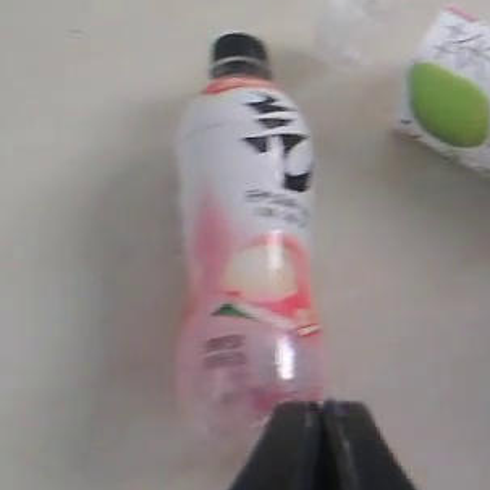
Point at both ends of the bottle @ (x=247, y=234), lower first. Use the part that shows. (x=255, y=433) and (x=240, y=33)
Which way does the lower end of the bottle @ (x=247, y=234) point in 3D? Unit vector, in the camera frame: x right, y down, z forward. (0.03, 0.90, -0.43)
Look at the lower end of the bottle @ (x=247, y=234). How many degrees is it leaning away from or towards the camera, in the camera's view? 28° towards
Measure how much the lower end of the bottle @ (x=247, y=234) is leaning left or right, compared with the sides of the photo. 2° right
